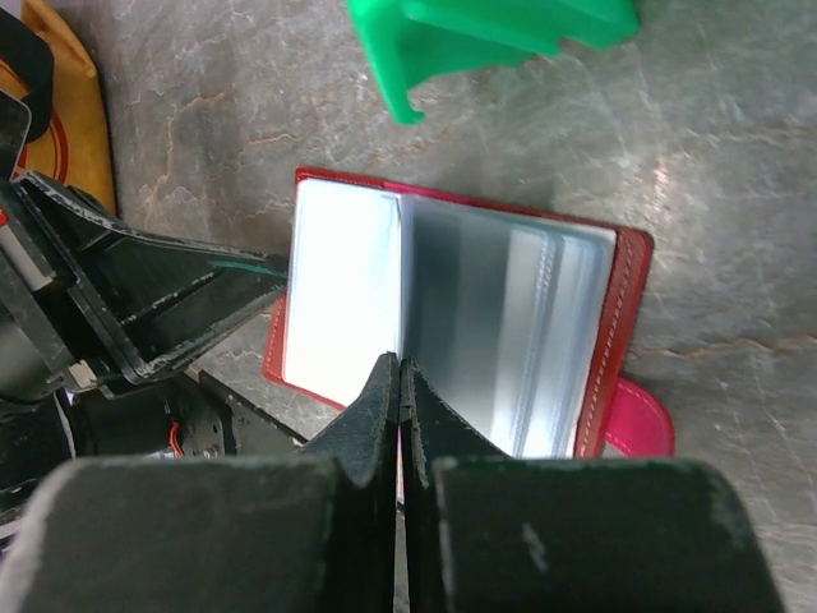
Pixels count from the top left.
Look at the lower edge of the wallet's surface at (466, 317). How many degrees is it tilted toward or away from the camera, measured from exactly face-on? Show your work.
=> Normal (right, down, forward): x=-0.62, y=0.14, z=-0.77
Result: 10 degrees away
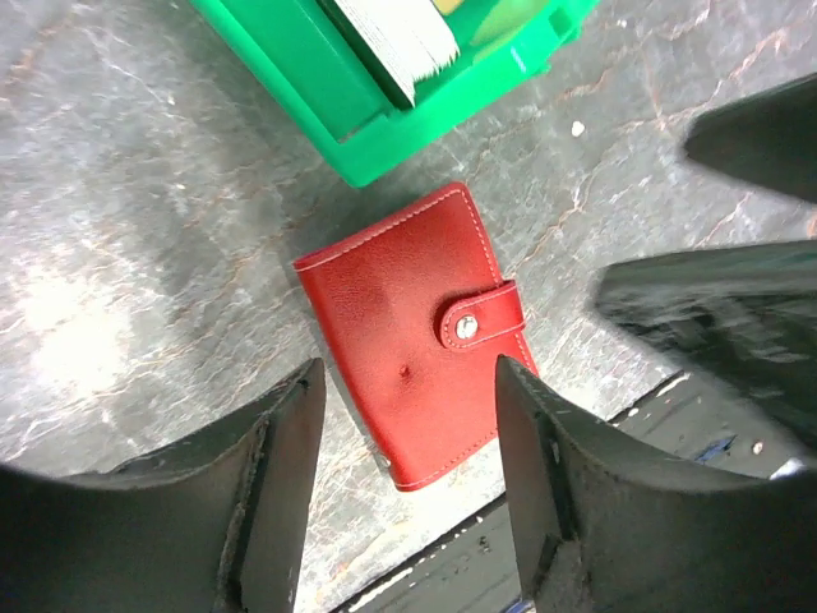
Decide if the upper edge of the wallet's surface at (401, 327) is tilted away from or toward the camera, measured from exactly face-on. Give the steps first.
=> Normal (right, down, forward): x=0.37, y=0.12, z=-0.92
Result: toward
